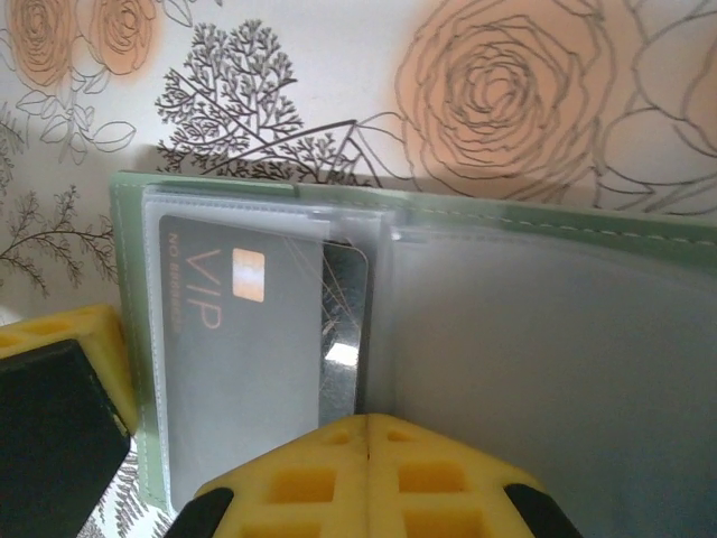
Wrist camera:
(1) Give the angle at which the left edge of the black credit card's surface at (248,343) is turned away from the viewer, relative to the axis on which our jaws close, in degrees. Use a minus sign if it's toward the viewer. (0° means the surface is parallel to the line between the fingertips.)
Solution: 26
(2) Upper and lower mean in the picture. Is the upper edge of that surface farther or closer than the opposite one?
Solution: closer
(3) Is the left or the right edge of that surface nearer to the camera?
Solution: right
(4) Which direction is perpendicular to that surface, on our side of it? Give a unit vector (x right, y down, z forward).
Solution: x=-0.44, y=0.18, z=-0.88
